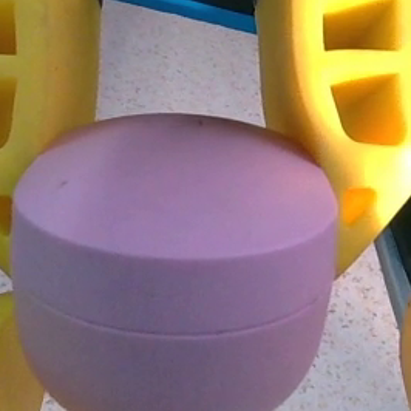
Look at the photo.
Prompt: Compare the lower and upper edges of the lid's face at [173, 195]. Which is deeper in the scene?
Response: Upper.

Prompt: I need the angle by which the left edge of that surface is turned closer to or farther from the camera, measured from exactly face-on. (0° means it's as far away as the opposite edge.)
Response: Closer by 3°.

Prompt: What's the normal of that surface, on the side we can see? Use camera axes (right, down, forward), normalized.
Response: (0.05, -0.85, -0.52)

